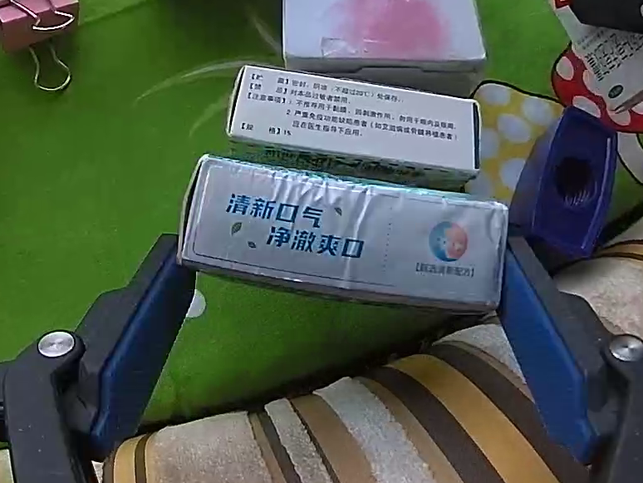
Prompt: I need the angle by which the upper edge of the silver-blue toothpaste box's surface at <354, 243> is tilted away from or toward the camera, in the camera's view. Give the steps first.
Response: Normal (right, down, forward): [0.05, -0.06, -1.00]
Result: away from the camera by 3 deg

